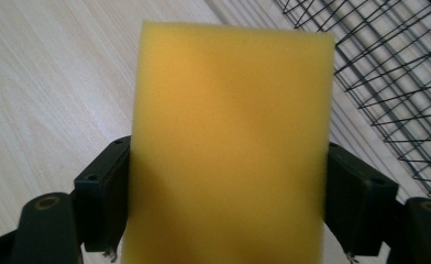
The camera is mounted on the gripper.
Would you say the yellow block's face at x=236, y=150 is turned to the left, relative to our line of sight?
no
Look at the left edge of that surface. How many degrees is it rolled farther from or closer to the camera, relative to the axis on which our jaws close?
0 deg
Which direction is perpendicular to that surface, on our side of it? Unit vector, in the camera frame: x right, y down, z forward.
(0.07, 0.01, -1.00)
